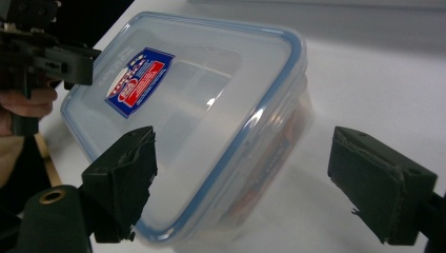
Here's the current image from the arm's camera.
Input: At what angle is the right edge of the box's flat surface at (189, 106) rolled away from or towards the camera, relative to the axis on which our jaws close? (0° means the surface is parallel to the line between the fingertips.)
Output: Towards the camera by 28°.
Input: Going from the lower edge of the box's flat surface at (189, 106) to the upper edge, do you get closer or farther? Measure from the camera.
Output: Farther.
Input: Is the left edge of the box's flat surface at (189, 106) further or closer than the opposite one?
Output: Further.
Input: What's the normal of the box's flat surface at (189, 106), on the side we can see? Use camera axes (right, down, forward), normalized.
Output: (-0.46, -0.41, -0.79)
